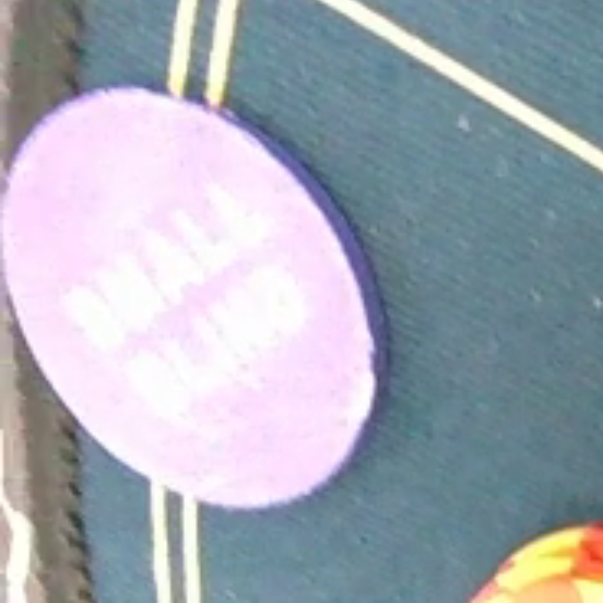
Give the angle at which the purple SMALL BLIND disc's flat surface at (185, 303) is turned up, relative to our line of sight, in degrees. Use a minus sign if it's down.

-13

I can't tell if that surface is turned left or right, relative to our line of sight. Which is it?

left

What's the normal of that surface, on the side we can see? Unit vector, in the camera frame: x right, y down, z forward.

(-0.61, 0.16, -0.77)

